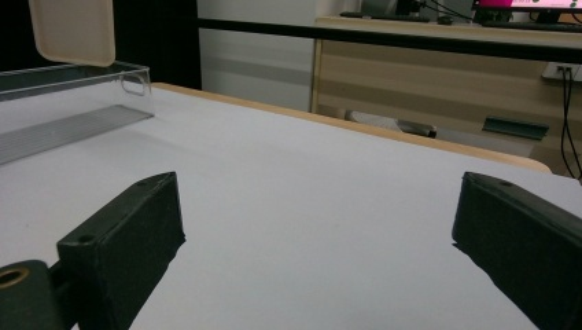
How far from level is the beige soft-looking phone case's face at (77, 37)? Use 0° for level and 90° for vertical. 82 degrees
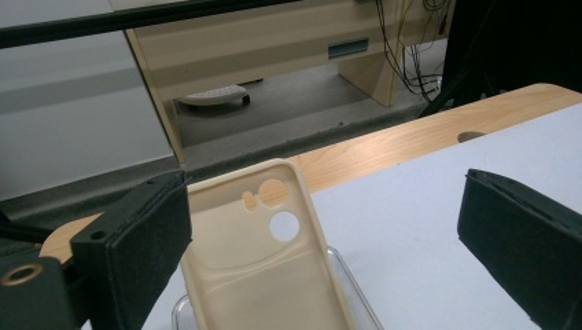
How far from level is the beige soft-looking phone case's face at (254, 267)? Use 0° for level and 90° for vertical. 40 degrees
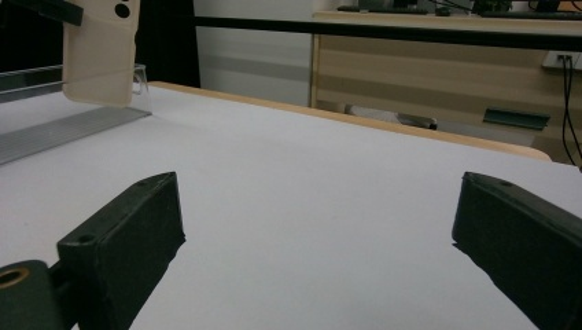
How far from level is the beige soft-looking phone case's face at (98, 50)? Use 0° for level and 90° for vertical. 76 degrees
